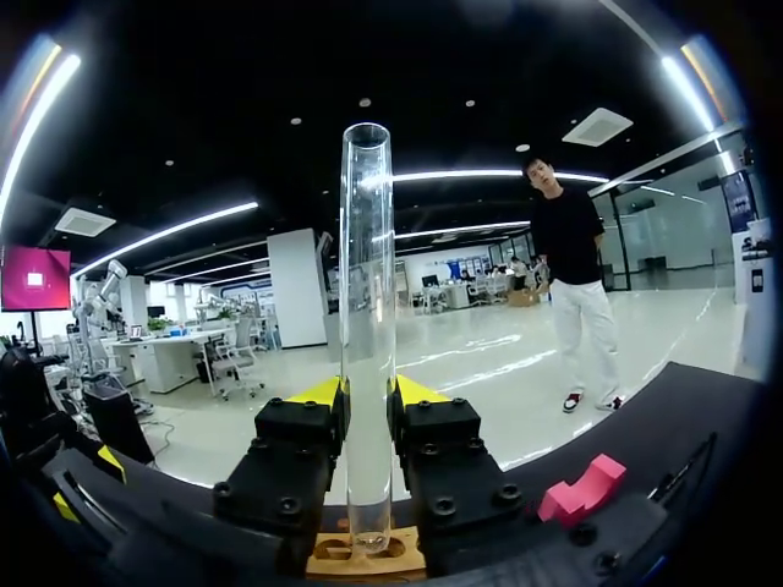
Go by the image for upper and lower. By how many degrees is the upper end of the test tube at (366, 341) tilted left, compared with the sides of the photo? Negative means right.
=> 0
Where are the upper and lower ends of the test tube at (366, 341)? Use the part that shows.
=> (369, 122) and (368, 553)
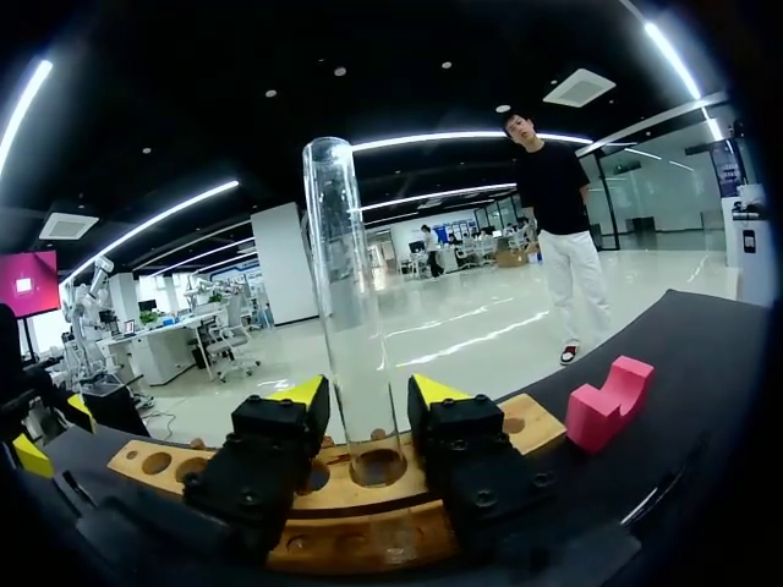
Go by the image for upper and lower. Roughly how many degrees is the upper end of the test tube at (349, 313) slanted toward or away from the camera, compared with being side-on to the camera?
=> Away by 5°
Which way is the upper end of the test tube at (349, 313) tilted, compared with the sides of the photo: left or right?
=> Left
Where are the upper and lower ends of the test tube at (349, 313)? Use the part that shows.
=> (324, 137) and (384, 485)
